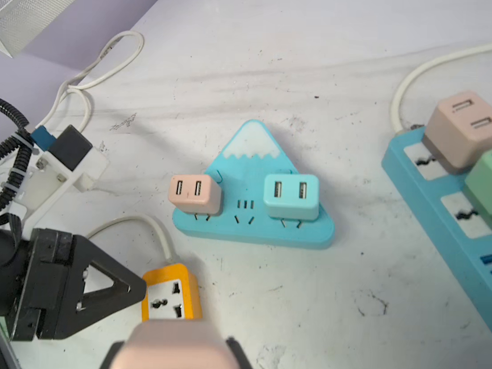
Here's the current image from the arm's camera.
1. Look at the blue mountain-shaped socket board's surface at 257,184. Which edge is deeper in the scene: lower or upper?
upper
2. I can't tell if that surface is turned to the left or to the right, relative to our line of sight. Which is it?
left
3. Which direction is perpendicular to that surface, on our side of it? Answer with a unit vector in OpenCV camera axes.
x=-0.18, y=-0.34, z=-0.92
